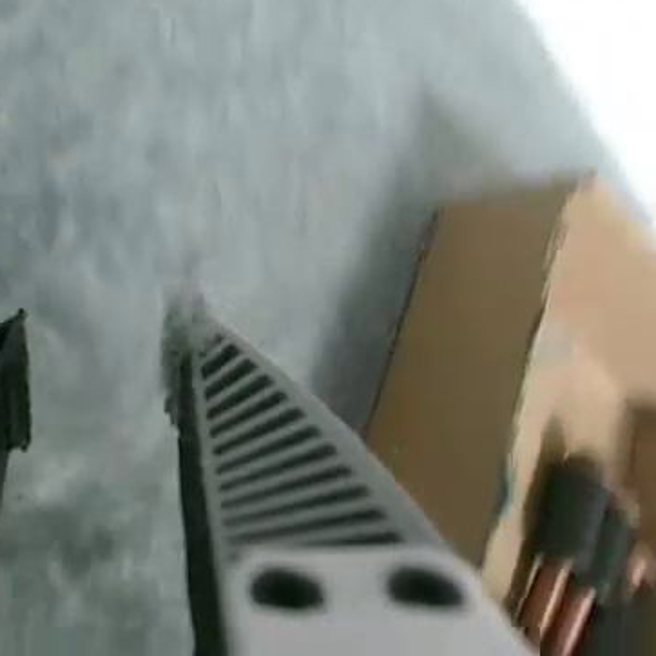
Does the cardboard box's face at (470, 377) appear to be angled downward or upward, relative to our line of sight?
Up.
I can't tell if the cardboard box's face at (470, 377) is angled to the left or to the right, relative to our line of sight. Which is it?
Left.
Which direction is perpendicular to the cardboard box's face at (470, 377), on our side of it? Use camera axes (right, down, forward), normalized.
(-0.57, -0.57, -0.60)
